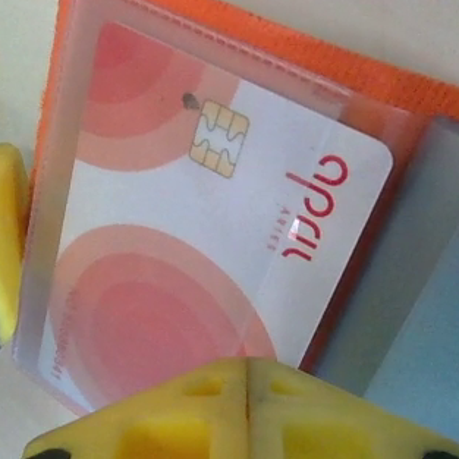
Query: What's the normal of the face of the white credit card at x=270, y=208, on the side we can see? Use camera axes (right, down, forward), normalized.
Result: [-0.40, 0.32, -0.86]
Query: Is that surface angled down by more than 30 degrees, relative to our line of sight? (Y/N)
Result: N
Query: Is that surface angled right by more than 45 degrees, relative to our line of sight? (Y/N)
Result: N
